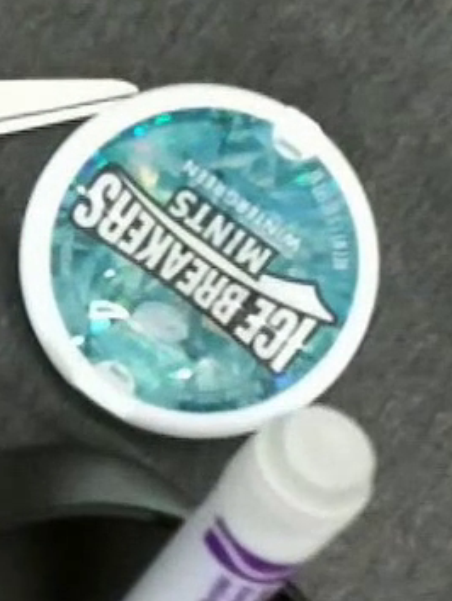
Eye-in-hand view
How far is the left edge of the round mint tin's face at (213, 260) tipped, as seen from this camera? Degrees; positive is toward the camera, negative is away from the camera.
10
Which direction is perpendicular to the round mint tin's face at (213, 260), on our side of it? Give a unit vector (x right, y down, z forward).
x=0.18, y=0.02, z=-0.98
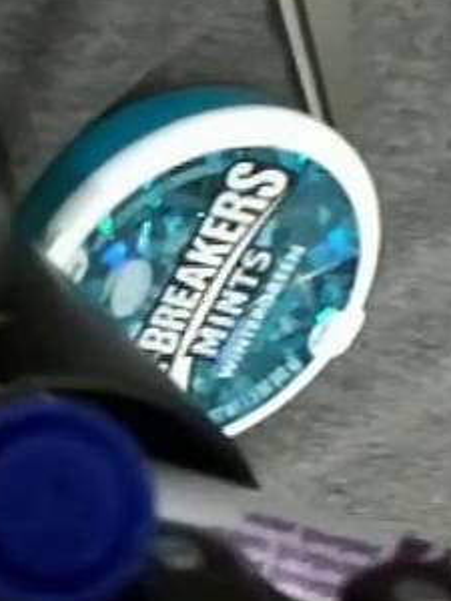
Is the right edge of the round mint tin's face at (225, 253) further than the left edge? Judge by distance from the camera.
Yes
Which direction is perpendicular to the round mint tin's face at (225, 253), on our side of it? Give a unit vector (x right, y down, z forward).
x=0.50, y=0.46, z=-0.73
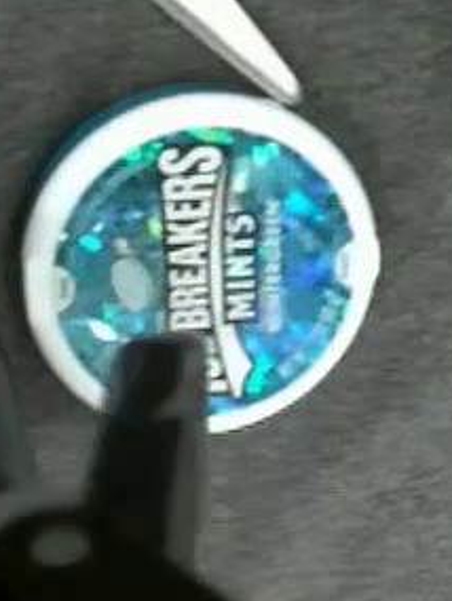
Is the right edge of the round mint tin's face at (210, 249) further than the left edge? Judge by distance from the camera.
Yes
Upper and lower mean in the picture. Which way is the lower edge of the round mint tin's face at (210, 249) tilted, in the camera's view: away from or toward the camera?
Away
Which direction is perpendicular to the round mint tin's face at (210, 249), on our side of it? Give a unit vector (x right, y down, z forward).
x=0.19, y=0.35, z=-0.92
